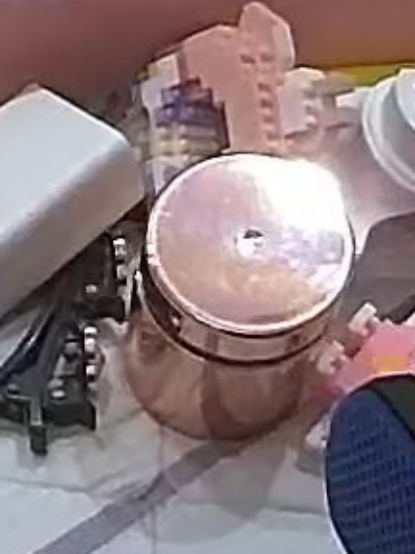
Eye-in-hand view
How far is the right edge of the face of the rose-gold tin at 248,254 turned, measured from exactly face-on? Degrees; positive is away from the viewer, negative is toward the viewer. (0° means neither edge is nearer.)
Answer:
9
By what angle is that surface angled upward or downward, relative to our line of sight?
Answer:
31 degrees up
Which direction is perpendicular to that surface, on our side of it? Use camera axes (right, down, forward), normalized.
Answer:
(0.11, -0.50, -0.86)
